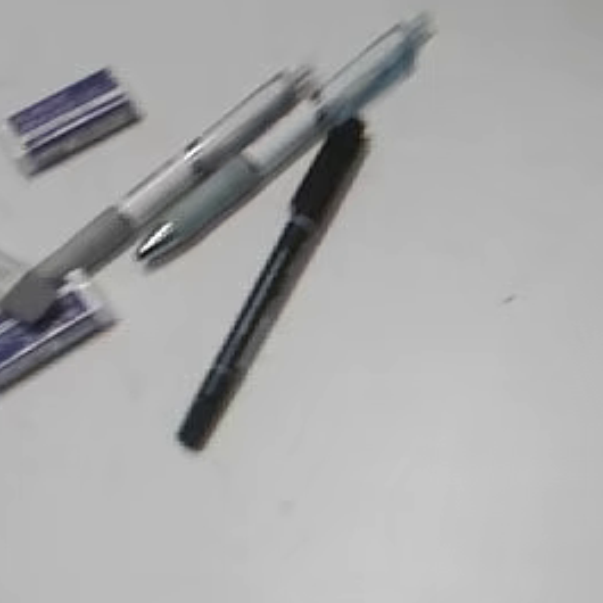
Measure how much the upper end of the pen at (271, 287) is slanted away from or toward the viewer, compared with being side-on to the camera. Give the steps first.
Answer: Ends: upper (356, 120); lower (189, 448)
Axis, lower to upper (right, down, forward): x=0.41, y=-0.80, z=0.44
Result: 27° away from the viewer
